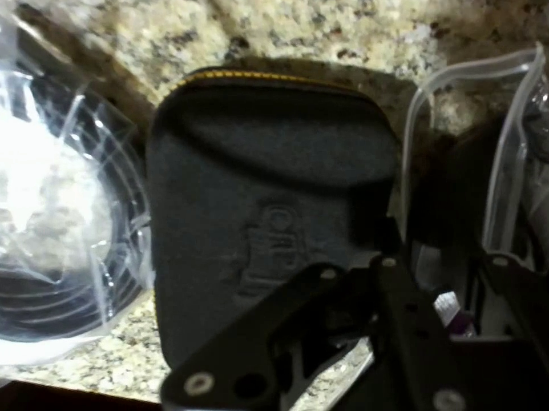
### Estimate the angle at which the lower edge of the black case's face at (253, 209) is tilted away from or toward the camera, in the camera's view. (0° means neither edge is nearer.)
away from the camera by 23°

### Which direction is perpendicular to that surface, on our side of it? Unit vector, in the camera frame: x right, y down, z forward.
x=0.03, y=0.38, z=-0.93

